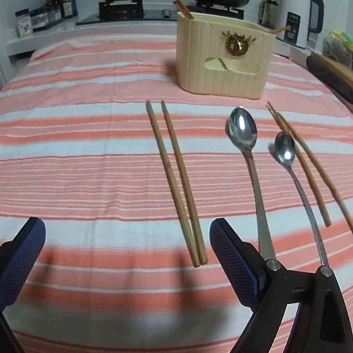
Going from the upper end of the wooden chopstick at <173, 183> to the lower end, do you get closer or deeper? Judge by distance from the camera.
Closer.

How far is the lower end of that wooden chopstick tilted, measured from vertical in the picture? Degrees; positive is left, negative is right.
-17

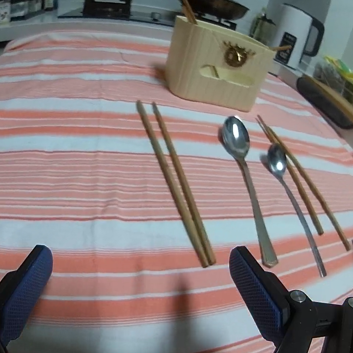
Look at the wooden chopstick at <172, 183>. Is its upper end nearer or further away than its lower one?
Further away.

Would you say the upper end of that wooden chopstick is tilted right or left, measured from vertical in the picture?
Left.

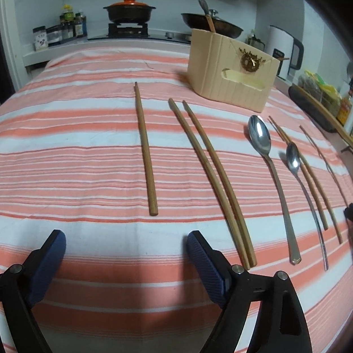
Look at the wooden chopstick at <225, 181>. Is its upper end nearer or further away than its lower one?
Further away.

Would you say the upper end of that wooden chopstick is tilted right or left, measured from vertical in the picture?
Left.

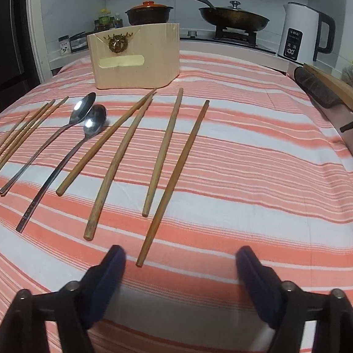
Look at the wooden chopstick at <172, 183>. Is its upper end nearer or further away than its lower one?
Further away.

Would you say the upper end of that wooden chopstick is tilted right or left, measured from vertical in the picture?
Right.

